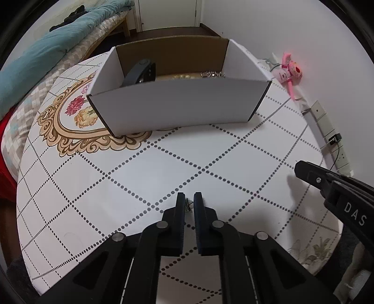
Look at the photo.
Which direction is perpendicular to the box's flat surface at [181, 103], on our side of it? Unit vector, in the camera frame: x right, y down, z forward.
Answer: [0.16, 0.90, -0.40]
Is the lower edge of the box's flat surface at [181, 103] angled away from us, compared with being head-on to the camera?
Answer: yes
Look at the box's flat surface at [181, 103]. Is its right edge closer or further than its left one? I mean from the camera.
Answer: further
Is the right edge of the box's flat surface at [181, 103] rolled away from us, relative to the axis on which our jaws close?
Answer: yes
